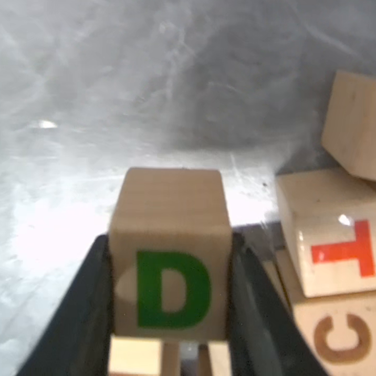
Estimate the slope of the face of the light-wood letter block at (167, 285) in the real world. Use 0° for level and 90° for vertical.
5 deg
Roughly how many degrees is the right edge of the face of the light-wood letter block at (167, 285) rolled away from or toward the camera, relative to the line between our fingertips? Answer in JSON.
{"direction": "toward", "degrees": 5}
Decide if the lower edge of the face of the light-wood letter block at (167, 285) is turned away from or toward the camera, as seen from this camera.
Away
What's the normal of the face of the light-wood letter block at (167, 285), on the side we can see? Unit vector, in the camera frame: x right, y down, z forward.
(-0.01, 0.47, -0.88)
